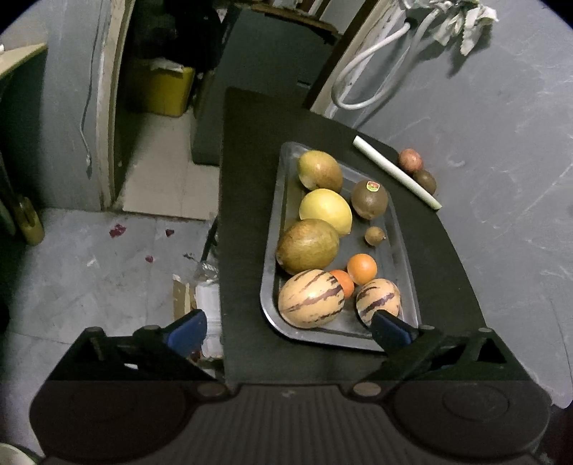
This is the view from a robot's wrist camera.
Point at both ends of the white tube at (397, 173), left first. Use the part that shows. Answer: (352, 140) and (439, 209)
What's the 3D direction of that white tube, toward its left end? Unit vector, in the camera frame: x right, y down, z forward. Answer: [-0.83, -0.55, -0.04]
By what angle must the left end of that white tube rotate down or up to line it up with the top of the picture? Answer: Turn it 39° down
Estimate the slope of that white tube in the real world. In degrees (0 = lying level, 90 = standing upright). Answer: 0°
